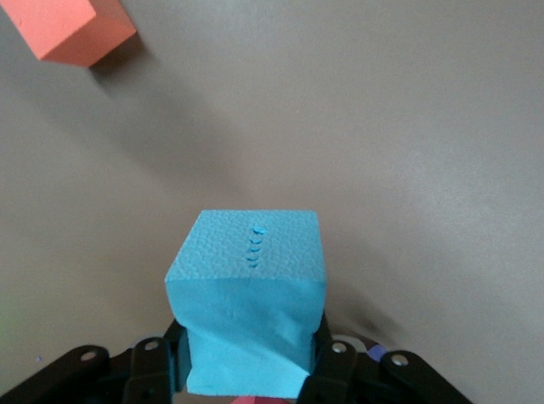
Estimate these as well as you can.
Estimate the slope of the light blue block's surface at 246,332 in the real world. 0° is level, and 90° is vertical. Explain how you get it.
Normal (right, down, forward): (-0.05, 0.40, -0.92)
Up: (-0.10, 0.29, -0.95)
Result: 7 degrees
